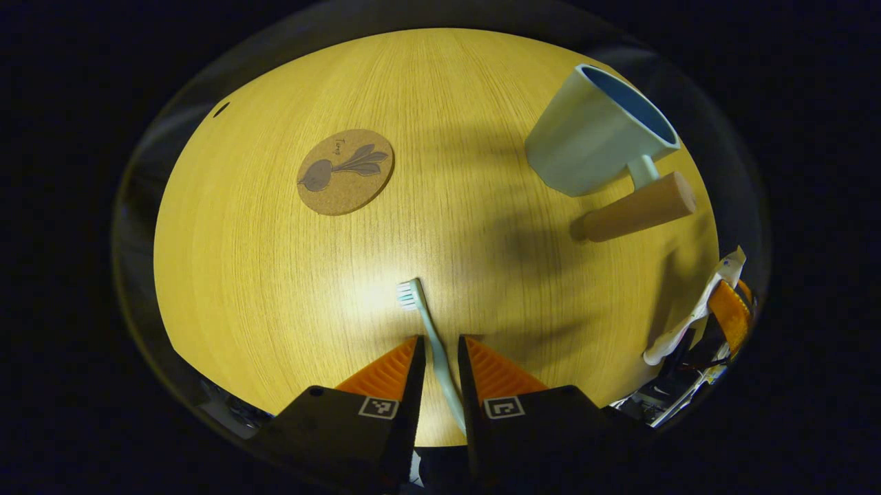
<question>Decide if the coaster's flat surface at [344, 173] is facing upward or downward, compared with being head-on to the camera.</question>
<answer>up</answer>
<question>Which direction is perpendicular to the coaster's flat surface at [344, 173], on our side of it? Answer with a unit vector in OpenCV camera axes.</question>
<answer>(0.03, -0.11, -0.99)</answer>
